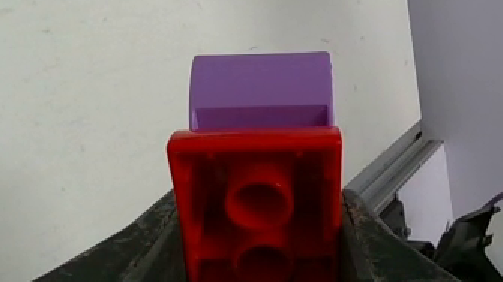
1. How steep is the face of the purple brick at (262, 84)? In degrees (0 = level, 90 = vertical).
62°
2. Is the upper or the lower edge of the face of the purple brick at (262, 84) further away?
Upper
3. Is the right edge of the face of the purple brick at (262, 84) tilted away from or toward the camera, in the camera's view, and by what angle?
3° toward
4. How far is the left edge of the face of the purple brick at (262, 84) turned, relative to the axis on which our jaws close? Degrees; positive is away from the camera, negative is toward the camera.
0
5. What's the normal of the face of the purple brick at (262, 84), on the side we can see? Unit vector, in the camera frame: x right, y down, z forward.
[-0.07, -0.44, -0.89]
